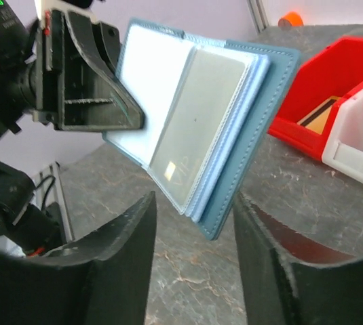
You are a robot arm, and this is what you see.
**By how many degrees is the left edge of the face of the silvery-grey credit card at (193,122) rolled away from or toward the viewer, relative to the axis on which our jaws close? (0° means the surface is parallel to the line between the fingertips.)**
Away by 48°.

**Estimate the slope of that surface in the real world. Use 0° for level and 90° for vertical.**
44°.

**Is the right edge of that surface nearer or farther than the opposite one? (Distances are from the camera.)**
Nearer.

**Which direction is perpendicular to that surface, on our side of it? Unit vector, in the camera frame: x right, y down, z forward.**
[-0.78, -0.05, -0.63]

